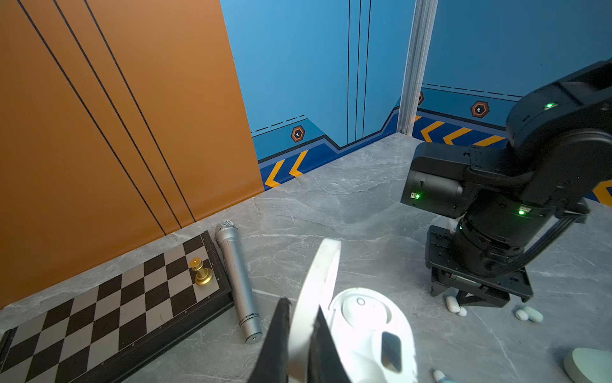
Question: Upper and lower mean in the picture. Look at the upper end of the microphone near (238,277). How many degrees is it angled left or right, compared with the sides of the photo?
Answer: left by 14°

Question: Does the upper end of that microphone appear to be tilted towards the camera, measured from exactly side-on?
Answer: nope

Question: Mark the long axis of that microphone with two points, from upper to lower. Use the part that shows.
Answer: (224,219) and (254,342)

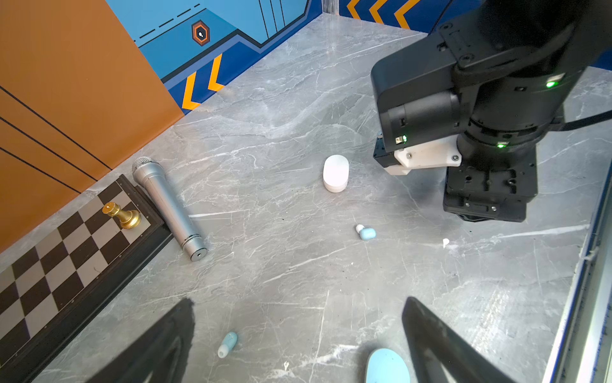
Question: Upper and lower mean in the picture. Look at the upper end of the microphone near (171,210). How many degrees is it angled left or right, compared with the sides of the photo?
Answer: left by 31°

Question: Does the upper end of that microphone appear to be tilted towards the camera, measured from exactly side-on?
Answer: nope

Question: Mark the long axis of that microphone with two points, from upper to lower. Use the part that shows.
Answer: (139,157) and (201,259)

